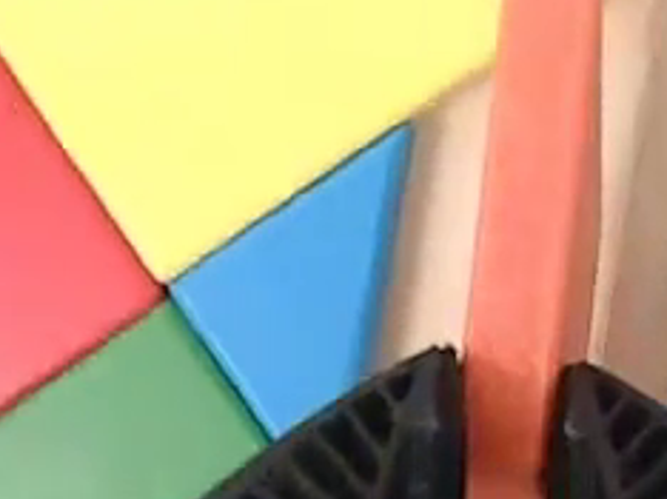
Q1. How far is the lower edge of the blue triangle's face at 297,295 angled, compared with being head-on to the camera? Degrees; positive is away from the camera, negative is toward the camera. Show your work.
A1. Normal (right, down, forward): x=-0.13, y=-0.01, z=-0.99
Result: 2

